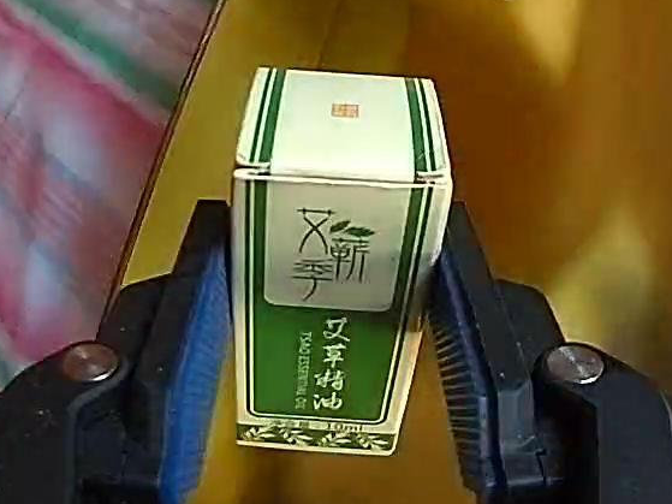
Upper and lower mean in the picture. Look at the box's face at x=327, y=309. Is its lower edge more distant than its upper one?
Yes
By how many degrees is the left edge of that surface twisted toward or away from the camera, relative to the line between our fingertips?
Away by 6°
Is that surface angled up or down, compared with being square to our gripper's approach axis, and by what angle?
Down by 8°
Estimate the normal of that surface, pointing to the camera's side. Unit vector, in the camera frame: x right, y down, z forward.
[-0.09, 0.64, -0.76]
